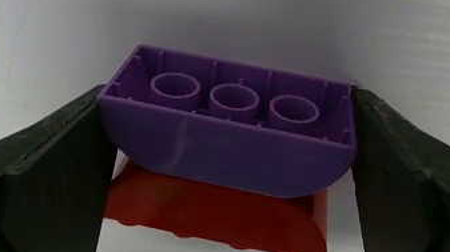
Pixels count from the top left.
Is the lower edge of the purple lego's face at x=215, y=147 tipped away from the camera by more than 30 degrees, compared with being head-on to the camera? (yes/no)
Yes

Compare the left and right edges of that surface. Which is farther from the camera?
The left edge

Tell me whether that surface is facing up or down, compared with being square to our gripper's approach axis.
Up

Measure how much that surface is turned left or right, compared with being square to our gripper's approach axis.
9 degrees left

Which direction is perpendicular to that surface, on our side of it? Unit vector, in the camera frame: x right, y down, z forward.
(-0.19, 0.64, -0.74)

